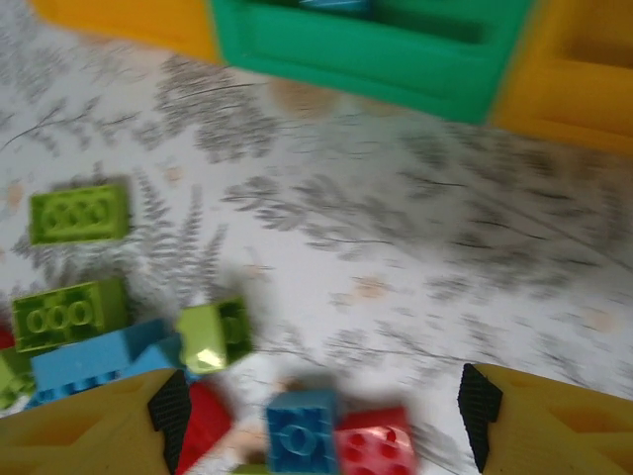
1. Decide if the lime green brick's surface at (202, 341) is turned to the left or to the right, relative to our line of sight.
Left
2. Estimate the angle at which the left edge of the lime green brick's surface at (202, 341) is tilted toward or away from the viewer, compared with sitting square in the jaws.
Away by 16 deg
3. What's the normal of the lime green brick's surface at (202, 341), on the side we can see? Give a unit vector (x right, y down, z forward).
(-0.28, -0.03, -0.96)
